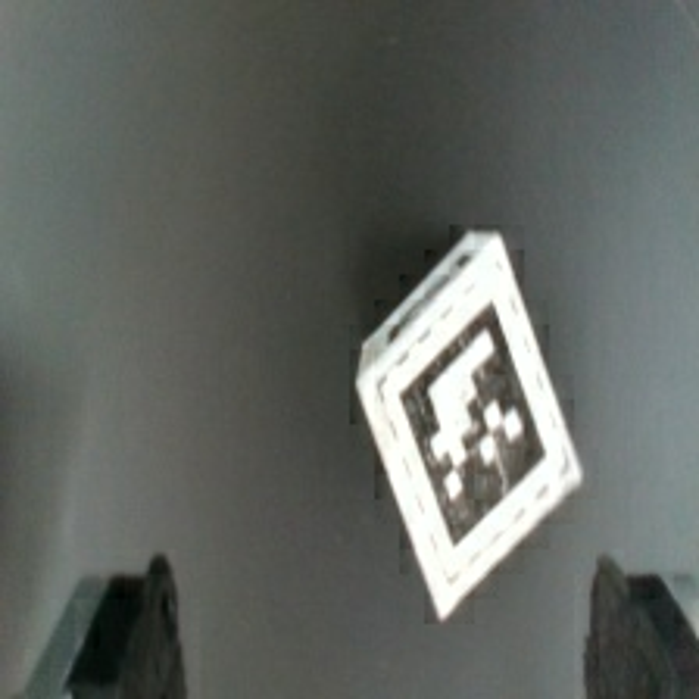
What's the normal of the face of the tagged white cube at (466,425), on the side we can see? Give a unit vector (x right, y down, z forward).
x=-0.10, y=0.13, z=-0.99
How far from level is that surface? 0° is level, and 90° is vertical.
2°
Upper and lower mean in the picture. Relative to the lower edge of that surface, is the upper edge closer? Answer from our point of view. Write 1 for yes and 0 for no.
1
